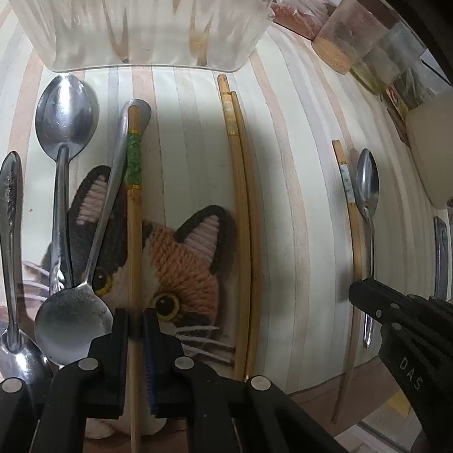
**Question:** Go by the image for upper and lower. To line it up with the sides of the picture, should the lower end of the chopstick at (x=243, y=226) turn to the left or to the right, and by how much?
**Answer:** Turn it 3° left.

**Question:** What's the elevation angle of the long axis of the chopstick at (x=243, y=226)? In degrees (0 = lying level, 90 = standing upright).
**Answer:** 2°.

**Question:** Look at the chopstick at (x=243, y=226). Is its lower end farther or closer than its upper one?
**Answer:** Closer.

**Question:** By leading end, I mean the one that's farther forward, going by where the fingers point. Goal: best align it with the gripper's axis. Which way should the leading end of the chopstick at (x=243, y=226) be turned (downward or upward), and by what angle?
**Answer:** Turn it 73° down.

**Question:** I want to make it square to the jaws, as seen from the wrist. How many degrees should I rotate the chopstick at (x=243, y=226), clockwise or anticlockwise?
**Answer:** Turn it 1° clockwise.

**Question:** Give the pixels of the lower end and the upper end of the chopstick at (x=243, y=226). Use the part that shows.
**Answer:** (x=236, y=380) and (x=220, y=74)

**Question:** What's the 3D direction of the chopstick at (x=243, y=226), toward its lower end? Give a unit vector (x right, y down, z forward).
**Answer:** x=0.04, y=0.99, z=-0.12

